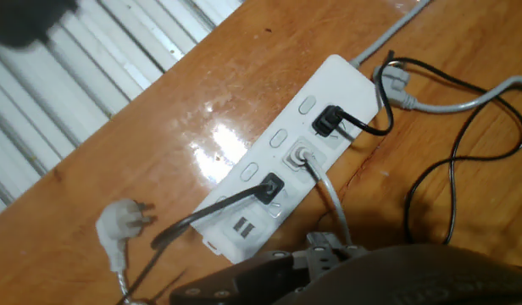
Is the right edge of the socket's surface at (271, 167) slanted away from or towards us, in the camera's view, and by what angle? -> Away from us by 4°
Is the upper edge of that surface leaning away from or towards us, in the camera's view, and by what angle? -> Away from us by 2°
